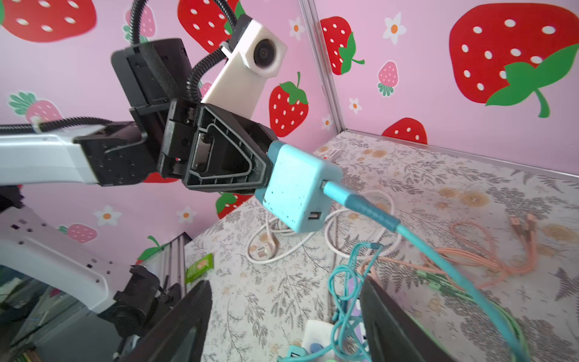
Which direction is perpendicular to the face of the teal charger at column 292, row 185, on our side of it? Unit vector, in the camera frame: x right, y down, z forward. x=-0.66, y=-0.07, z=-0.75
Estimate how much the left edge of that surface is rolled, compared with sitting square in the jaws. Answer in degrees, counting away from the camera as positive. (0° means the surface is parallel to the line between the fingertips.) 43
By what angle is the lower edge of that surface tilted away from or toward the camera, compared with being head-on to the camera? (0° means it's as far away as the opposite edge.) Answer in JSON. {"direction": "toward", "degrees": 4}
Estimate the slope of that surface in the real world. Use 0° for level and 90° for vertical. 46°
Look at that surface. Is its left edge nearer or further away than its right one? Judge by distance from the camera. Further away
